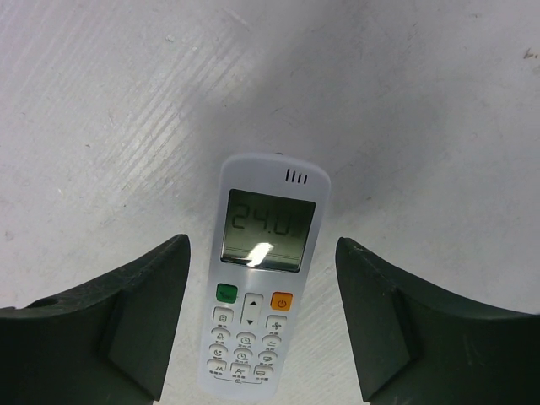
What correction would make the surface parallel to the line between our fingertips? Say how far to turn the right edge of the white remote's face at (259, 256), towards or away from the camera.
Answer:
Turn it 1 degree towards the camera.
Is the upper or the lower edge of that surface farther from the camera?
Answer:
Lower.
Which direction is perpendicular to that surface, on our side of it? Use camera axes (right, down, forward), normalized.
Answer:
[0.02, 0.39, -0.92]
